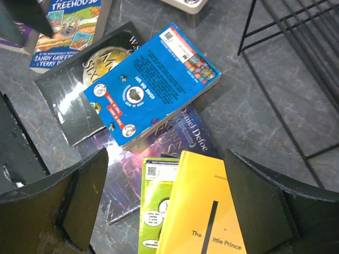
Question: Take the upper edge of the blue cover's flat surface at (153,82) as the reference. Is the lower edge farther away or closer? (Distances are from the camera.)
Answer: closer

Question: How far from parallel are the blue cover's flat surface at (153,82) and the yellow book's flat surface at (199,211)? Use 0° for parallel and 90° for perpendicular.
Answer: 5°

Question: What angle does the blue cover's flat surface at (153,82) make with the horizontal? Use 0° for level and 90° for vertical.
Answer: 3°

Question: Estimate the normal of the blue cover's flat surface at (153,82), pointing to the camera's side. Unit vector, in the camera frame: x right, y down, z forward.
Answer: (-0.11, -0.21, -0.97)

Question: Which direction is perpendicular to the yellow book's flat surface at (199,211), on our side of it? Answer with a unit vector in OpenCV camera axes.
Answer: (-0.13, -0.13, -0.98)

